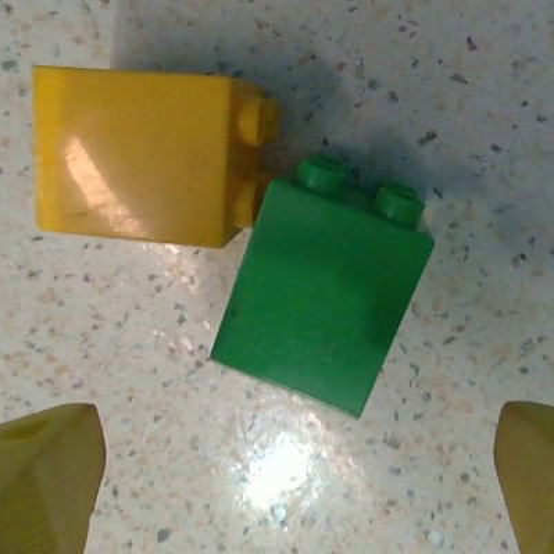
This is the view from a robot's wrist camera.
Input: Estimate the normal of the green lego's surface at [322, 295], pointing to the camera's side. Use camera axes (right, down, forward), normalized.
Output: [-0.17, 0.28, -0.94]
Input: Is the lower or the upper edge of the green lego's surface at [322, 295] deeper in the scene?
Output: Lower
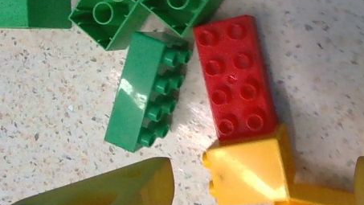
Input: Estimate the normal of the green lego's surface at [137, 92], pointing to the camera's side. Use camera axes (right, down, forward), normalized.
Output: [-0.38, 0.20, -0.90]
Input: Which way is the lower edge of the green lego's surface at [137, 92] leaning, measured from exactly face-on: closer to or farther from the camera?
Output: Farther
